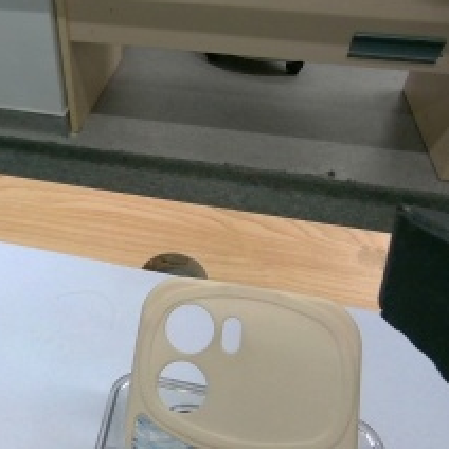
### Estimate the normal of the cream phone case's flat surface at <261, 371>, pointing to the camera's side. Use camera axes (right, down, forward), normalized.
(0.04, -0.22, -0.97)

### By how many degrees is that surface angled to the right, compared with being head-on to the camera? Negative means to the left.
7

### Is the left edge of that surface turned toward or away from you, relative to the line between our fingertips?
Away

